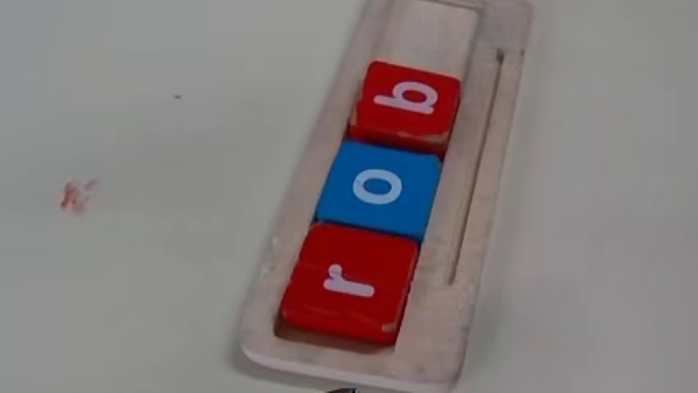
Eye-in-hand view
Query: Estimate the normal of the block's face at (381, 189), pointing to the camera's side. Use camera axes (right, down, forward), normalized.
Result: x=-0.07, y=-0.65, z=-0.76
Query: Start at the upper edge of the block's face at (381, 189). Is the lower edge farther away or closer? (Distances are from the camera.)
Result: closer
